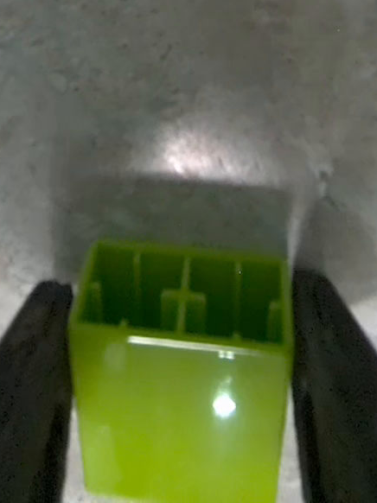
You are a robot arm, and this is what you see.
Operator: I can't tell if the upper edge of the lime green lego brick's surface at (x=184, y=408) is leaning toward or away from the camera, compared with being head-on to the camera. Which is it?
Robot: toward
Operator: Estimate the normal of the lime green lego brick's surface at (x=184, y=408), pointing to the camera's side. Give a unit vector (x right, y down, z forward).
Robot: (-0.08, 0.69, -0.72)
